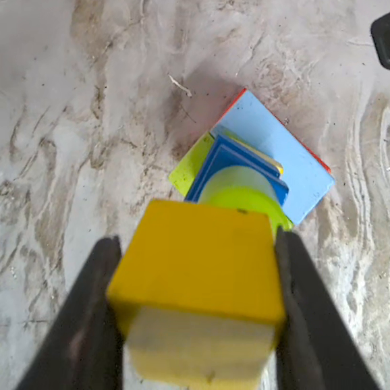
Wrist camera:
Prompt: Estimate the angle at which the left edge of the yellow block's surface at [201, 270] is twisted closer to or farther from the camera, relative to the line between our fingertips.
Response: Closer by 5 deg.

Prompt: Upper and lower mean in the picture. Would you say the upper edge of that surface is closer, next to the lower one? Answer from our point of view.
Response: No.

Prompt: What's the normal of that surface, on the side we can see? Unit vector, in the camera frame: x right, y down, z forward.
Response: x=0.07, y=-0.80, z=-0.60

